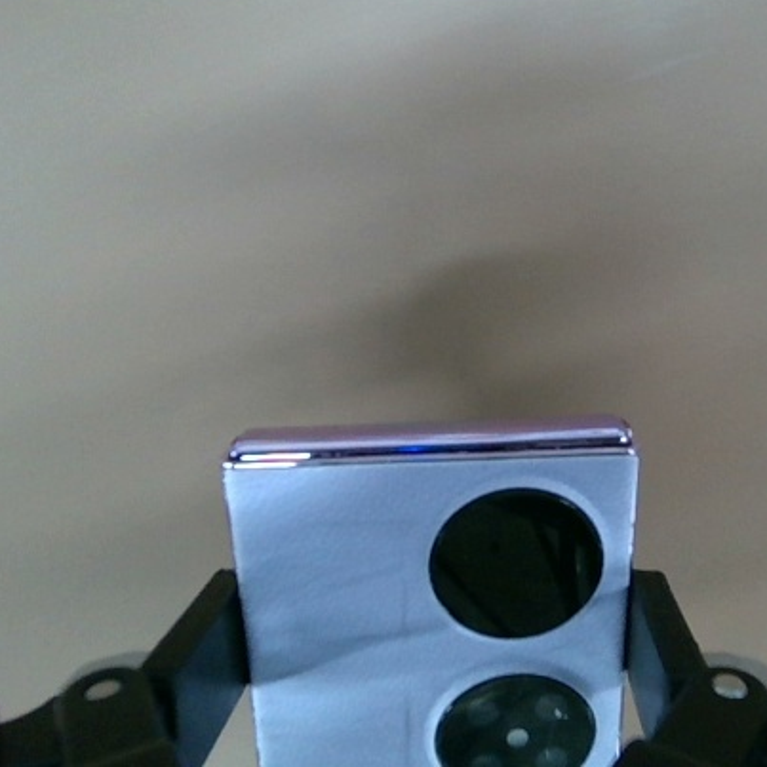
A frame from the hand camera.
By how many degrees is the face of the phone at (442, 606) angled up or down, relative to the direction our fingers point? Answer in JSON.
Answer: {"direction": "down", "degrees": 10}
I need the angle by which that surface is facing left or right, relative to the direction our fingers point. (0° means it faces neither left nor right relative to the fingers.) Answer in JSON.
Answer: {"direction": "right", "degrees": 1}
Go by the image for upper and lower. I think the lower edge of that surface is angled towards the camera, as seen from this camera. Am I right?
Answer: No.
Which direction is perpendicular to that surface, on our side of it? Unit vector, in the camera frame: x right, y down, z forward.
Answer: [-0.10, 0.33, -0.94]
